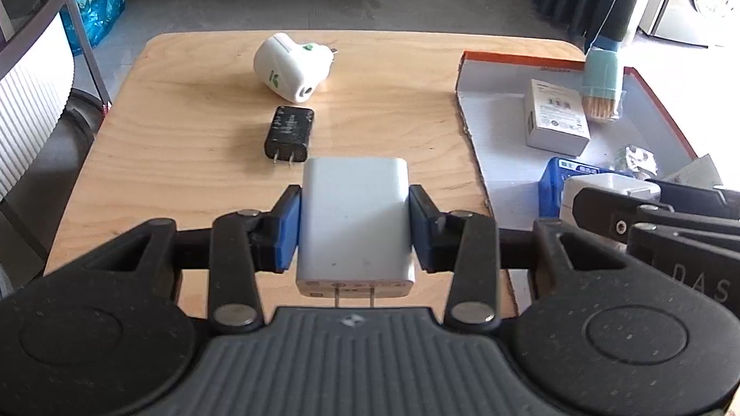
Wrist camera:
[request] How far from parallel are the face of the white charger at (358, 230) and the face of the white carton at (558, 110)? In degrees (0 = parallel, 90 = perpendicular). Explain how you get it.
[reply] Normal (right, down, forward): (0.02, -0.49, -0.87)
Other normal: (0.08, -0.55, -0.83)
Result: 6 deg
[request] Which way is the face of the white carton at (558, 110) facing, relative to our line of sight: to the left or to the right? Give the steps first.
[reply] Normal (right, down, forward): (0.08, -0.55, -0.83)
Result: right
